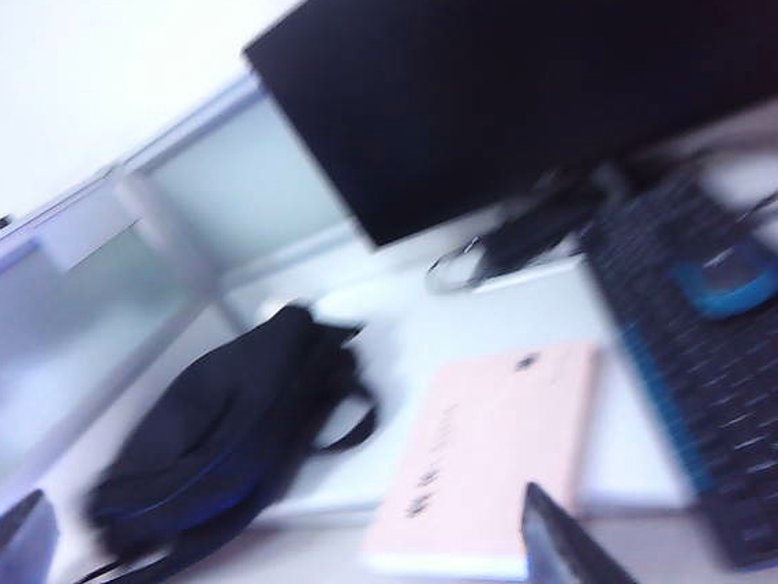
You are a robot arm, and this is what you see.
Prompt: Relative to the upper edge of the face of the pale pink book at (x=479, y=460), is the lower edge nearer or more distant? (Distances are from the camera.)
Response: Nearer

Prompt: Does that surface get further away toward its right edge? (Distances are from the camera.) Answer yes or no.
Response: No

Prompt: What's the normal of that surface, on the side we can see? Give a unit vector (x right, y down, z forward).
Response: (-0.52, -0.77, -0.38)

